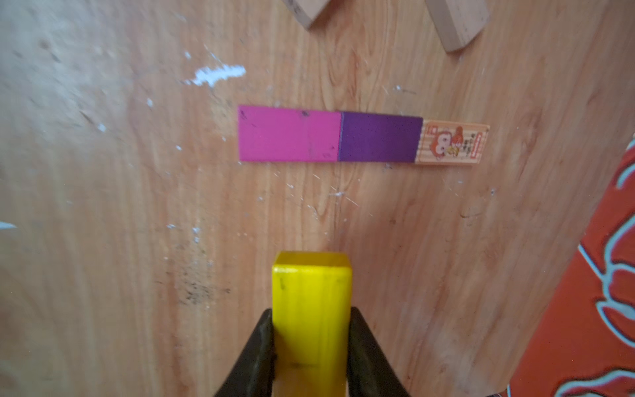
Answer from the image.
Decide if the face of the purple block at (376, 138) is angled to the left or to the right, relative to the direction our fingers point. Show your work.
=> Normal (right, down, forward): (0.28, 0.37, -0.89)
Fingers: (-0.02, -0.46, 0.89)
Result: right
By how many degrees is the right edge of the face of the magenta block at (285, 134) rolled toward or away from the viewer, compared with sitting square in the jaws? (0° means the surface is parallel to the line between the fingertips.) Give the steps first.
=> Normal (right, down, forward): (0.29, 0.35, -0.89)
Line between the fingertips: (1.00, 0.01, 0.02)
Result: 16° away
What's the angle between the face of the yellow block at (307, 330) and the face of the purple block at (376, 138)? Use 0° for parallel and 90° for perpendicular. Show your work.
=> Normal (right, down, forward): (-0.01, 0.19, -0.98)
Other normal: (0.28, 0.37, -0.89)
Result: 21°
